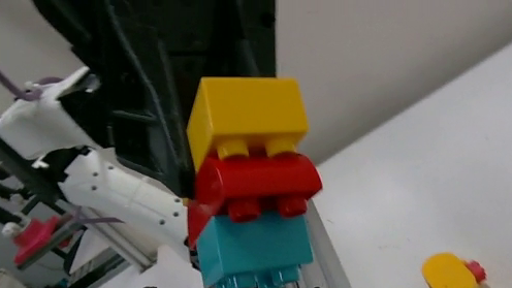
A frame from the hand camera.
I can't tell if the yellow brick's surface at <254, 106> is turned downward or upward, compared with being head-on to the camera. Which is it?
Up
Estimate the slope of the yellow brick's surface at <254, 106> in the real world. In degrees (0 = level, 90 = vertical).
59°
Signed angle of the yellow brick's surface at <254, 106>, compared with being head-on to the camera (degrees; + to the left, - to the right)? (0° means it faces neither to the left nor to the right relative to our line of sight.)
-21
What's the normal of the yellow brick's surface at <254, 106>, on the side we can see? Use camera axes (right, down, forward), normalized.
(0.31, -0.48, -0.82)
